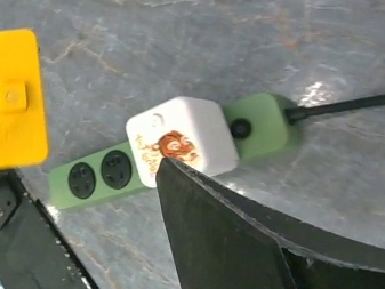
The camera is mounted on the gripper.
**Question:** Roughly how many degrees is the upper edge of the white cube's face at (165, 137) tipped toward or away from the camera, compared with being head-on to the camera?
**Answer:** Away from the camera by 3°

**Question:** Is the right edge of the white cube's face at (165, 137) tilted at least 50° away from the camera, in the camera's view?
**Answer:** Nope

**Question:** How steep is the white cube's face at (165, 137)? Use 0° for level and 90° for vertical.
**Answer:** 1°

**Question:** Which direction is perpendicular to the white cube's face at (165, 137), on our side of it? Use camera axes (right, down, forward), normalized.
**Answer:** [-0.45, -0.03, -0.89]

